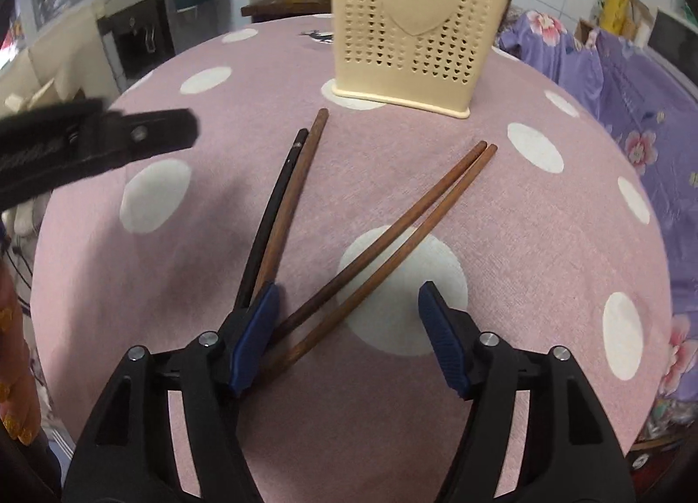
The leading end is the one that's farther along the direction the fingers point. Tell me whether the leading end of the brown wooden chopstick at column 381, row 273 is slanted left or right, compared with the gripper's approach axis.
right

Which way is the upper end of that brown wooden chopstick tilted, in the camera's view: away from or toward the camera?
away

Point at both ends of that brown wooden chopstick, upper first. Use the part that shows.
column 495, row 145 and column 255, row 388

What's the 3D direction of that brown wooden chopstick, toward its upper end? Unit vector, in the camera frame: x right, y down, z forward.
[0.70, -0.63, 0.34]

